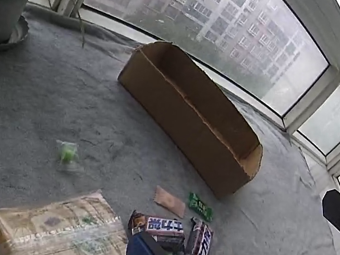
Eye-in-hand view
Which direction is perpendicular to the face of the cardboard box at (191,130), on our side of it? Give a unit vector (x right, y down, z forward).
[-0.42, 0.34, -0.84]
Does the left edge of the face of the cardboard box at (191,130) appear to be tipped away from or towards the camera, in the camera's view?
Away from the camera.
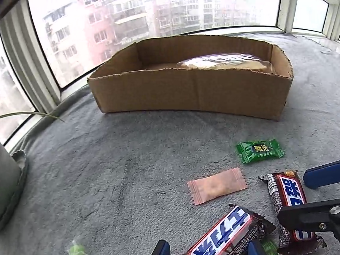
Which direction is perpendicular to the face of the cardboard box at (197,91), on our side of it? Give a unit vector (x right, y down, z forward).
[-0.24, 0.74, -0.63]
